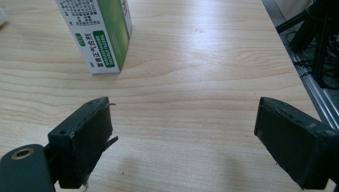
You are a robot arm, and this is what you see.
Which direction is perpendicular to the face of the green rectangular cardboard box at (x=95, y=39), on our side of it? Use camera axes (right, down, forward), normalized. x=0.09, y=0.77, z=-0.64
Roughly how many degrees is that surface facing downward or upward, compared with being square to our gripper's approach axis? down by 32 degrees
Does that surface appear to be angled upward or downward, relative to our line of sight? down
